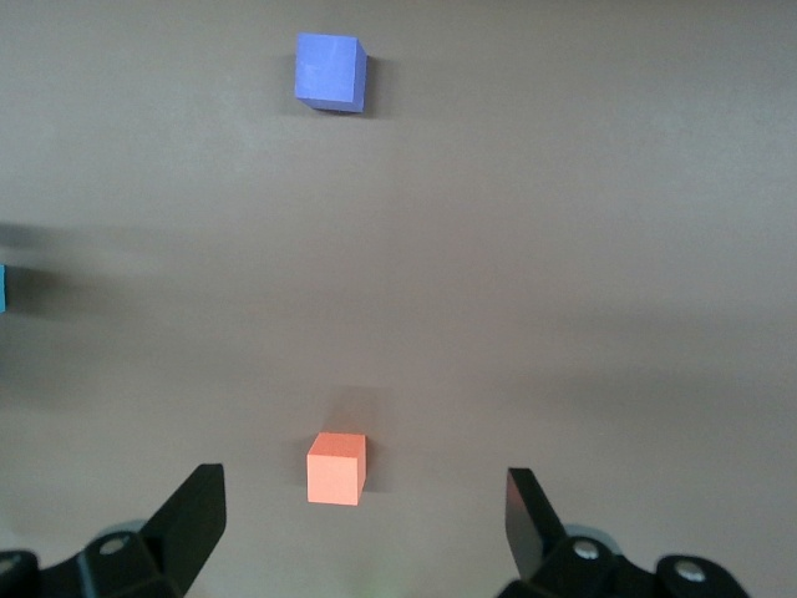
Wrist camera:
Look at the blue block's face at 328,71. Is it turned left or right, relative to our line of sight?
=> left
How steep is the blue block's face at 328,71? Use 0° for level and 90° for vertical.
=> 1°
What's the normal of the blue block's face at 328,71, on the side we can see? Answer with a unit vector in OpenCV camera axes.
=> x=-0.09, y=0.19, z=-0.98
